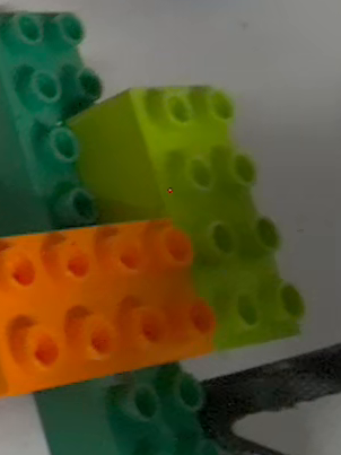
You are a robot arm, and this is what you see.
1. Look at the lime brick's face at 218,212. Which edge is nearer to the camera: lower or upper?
lower
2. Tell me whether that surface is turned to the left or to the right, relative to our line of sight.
right
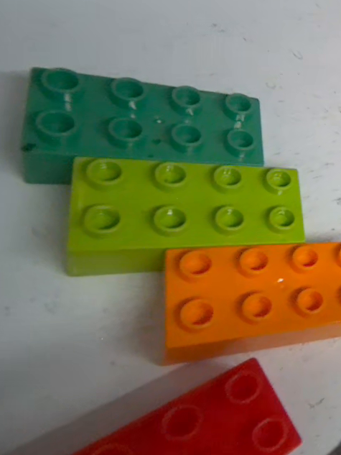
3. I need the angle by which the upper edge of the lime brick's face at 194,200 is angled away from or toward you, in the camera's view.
away by 28 deg
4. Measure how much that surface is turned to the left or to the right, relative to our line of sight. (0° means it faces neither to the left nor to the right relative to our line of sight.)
right by 6 deg
